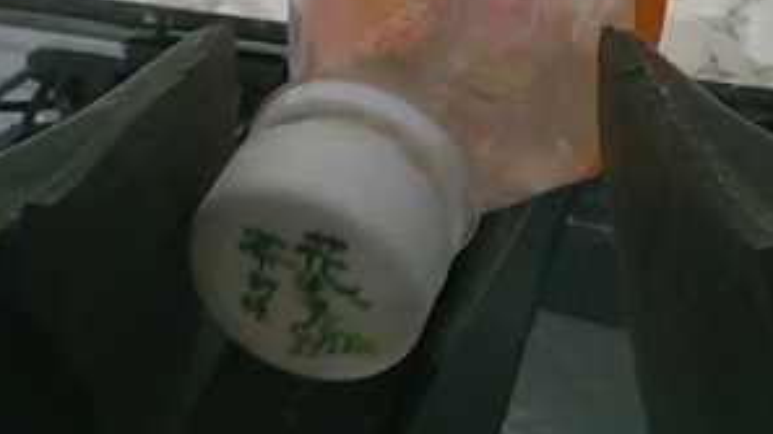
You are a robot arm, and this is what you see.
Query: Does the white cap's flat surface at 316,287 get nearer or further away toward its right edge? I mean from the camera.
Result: nearer
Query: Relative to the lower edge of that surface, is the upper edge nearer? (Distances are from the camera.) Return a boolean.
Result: true
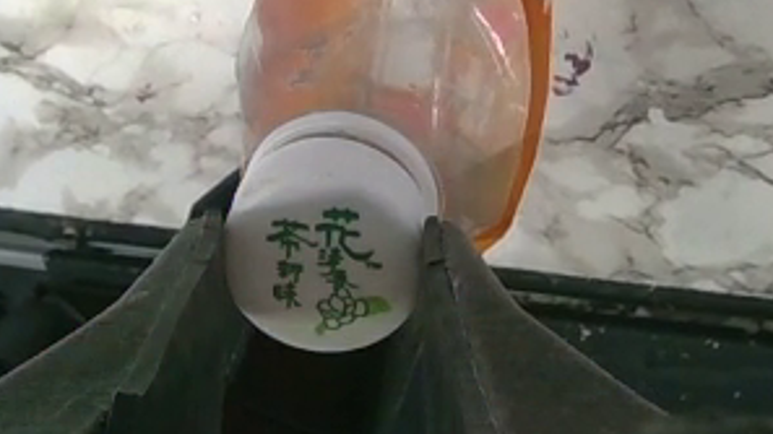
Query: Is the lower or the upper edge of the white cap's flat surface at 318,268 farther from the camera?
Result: lower
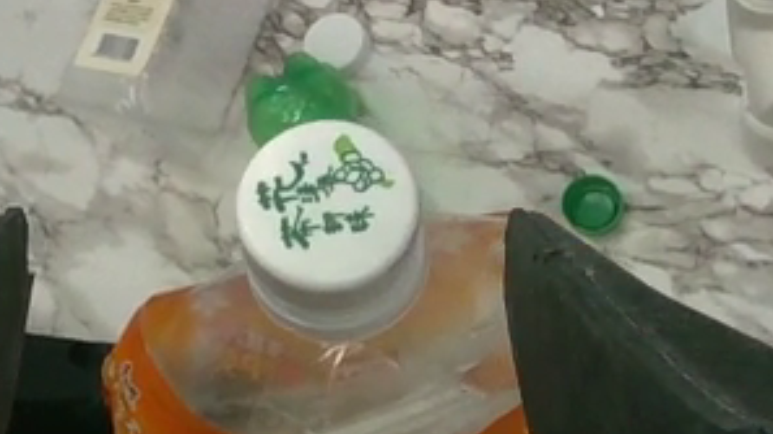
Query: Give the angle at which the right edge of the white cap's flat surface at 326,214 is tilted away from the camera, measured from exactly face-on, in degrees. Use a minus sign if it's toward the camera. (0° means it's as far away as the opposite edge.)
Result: -3
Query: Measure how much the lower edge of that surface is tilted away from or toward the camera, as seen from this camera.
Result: toward by 20°
